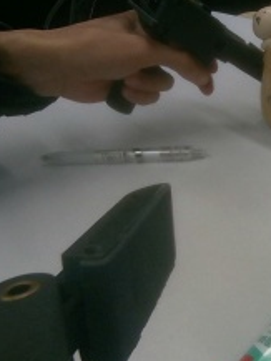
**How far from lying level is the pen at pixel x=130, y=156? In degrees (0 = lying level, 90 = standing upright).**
0 degrees

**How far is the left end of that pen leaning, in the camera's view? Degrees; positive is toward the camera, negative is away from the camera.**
-26

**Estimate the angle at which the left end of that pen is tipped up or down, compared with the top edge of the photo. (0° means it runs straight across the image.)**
down by 3 degrees

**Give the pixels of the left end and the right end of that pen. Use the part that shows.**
x=42, y=160 and x=206, y=152

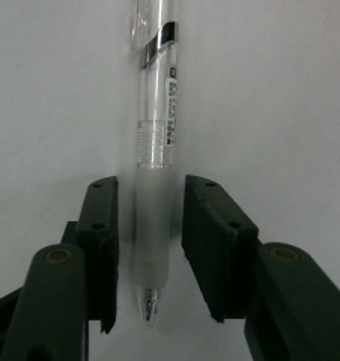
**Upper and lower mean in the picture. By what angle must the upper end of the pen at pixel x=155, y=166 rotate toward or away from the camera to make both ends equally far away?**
turn it away from the camera by 5 degrees

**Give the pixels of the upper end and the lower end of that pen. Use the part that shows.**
x=161, y=0 and x=148, y=325

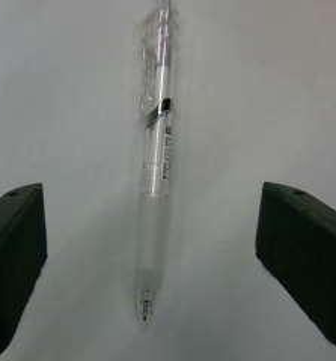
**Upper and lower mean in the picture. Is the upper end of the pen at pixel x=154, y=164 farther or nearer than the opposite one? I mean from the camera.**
farther

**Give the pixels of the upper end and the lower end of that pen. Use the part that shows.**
x=160, y=0 and x=147, y=321

